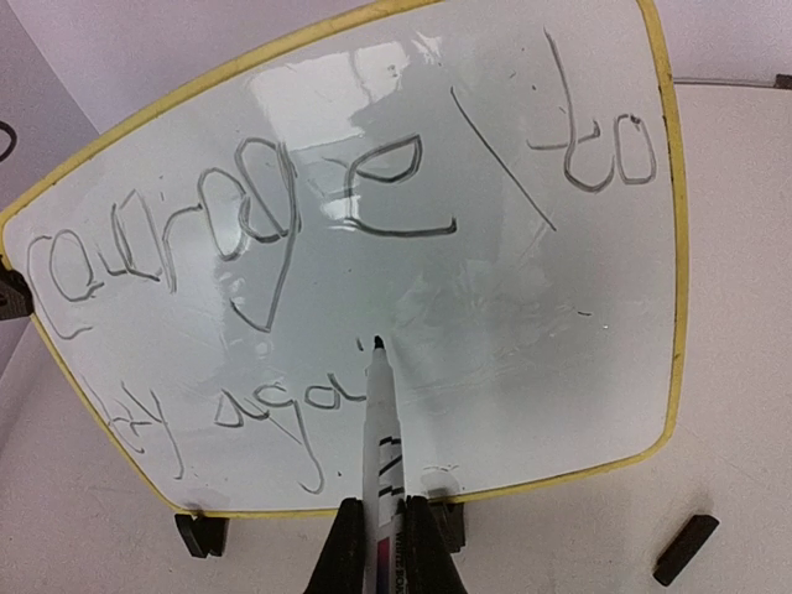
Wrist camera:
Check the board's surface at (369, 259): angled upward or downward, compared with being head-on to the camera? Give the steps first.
Normal (right, down, forward): x=-0.07, y=0.45, z=-0.89
Result: down
